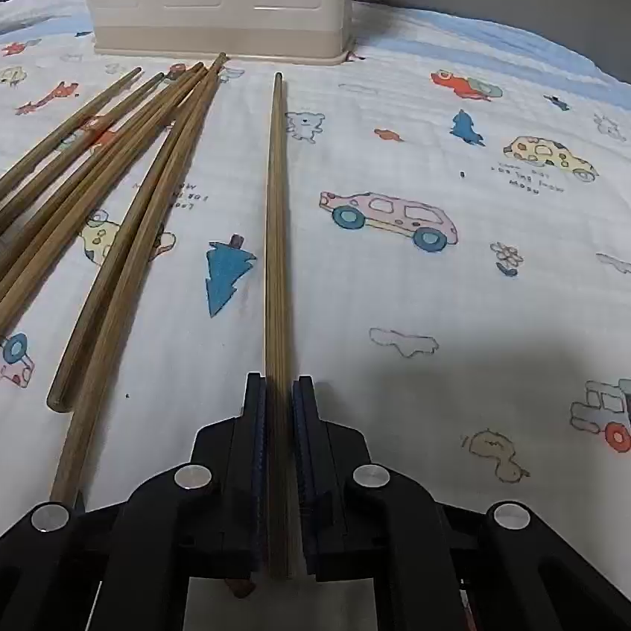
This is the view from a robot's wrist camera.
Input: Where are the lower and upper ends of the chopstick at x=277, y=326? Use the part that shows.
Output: x=277, y=578 and x=275, y=73
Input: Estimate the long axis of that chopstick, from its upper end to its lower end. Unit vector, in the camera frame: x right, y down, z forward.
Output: (0.05, 0.83, -0.55)
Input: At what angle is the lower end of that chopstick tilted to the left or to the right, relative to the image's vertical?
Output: 0°
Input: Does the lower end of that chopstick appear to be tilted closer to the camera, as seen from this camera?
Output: yes
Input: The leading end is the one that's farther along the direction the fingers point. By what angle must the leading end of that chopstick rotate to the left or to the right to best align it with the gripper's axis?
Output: 0°
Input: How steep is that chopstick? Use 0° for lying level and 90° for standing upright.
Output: 0°
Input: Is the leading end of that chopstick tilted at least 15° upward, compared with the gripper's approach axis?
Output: yes
